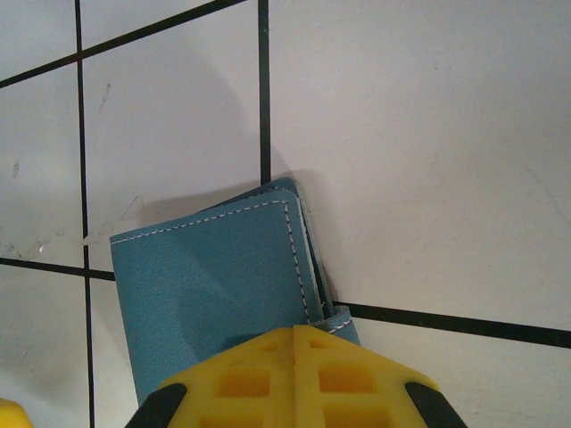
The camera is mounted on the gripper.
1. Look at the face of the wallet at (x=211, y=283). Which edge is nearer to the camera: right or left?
Right.
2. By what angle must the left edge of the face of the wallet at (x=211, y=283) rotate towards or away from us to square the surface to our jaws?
Turn it towards us by 23°.
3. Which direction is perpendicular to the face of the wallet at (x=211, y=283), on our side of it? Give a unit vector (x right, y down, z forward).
(-0.41, 0.00, -0.91)
